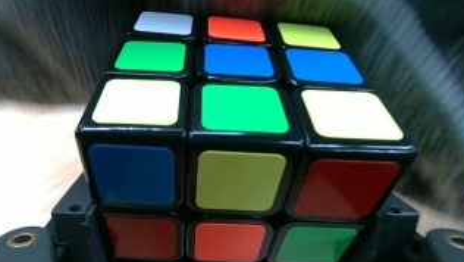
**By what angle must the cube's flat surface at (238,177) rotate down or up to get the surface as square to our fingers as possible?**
Turn it up by 25°

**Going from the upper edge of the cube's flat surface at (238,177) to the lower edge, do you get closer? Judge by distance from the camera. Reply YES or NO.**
NO

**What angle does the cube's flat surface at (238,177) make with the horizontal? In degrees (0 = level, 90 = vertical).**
87°

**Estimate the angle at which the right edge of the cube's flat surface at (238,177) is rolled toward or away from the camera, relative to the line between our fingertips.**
Toward the camera by 2°

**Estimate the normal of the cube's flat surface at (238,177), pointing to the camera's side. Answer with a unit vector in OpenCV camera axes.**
(0.07, 0.57, -0.82)

